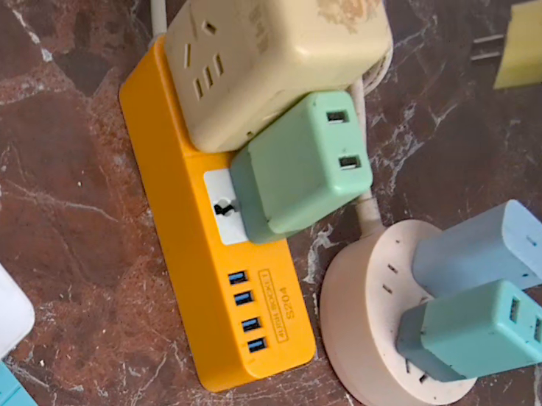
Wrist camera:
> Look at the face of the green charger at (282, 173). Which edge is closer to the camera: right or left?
Right
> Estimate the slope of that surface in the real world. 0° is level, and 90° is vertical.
90 deg
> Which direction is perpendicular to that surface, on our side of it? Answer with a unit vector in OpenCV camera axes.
(-0.65, 0.05, -0.76)
